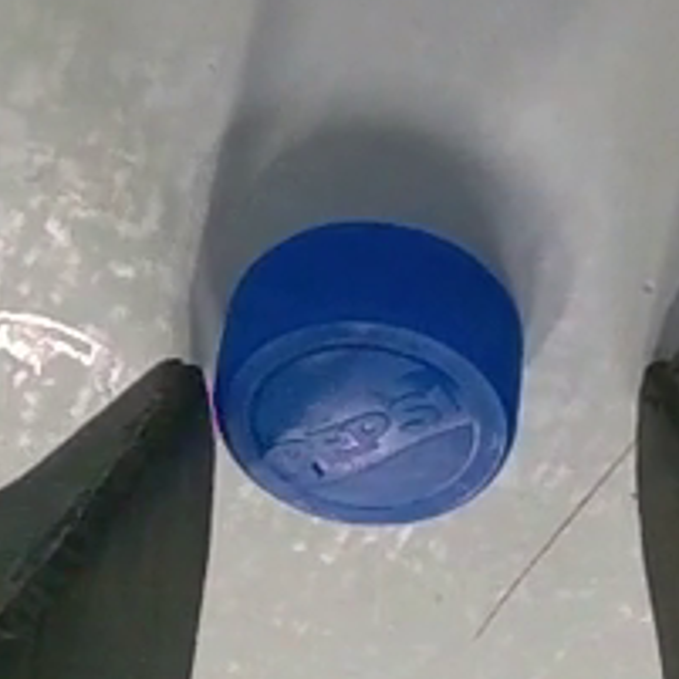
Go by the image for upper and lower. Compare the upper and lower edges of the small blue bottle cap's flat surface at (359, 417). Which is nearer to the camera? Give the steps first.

Normal (right, down, forward): (-0.09, 0.62, -0.78)
Result: Upper.

